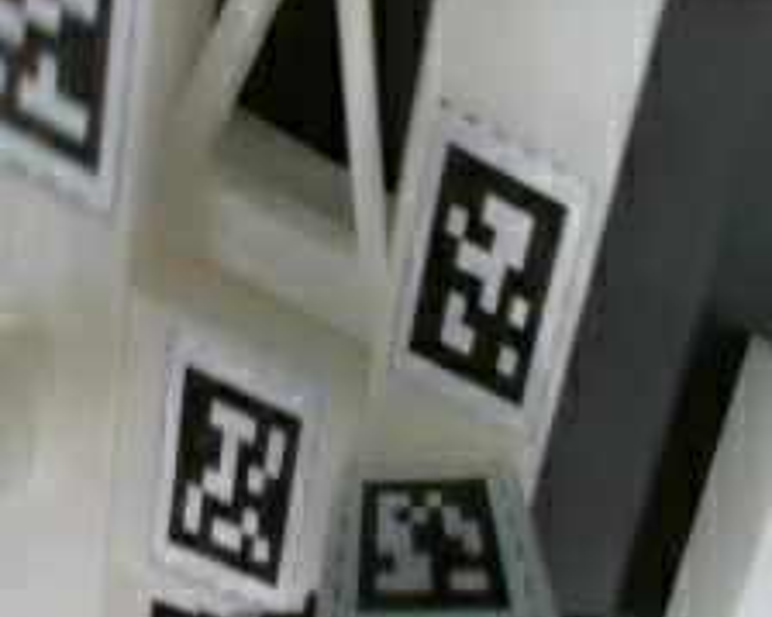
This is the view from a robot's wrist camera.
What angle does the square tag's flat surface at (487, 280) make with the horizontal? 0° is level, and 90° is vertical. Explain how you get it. Normal (right, down, forward): x=-0.08, y=0.31, z=-0.95
Up: x=-0.03, y=0.31, z=-0.95
Result: 3°
